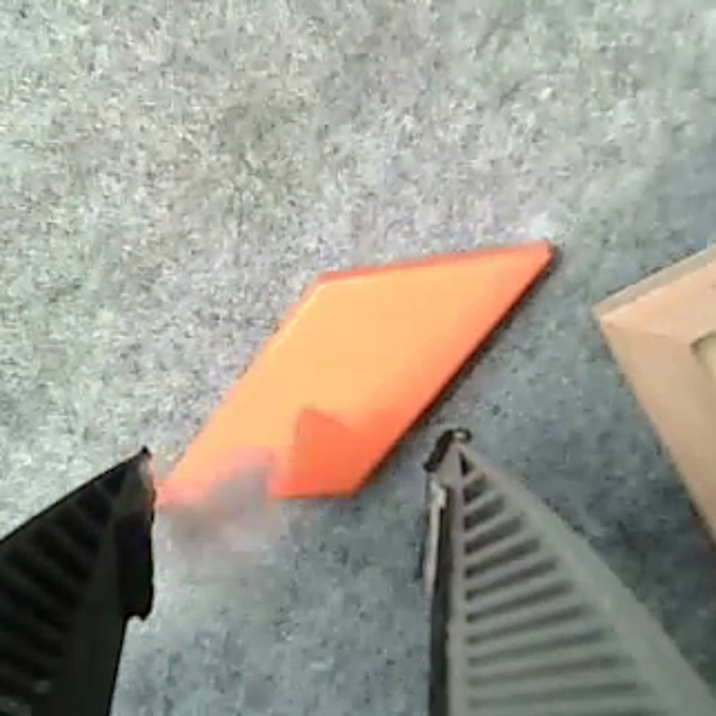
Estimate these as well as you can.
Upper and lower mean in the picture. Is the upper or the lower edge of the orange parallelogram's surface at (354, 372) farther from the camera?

lower

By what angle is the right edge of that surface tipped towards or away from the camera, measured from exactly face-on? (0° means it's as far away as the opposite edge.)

towards by 3°

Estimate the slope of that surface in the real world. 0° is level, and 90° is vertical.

1°

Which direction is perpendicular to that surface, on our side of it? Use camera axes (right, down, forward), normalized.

x=-0.05, y=0.25, z=-0.97

